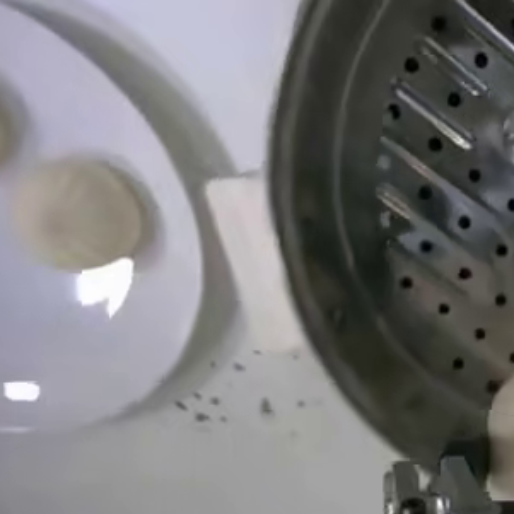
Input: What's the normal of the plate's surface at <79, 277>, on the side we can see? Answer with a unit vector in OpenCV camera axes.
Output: [-0.43, 0.26, -0.87]
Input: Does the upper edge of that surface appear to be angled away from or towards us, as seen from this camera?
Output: Towards us
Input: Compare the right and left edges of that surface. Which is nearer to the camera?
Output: The right edge
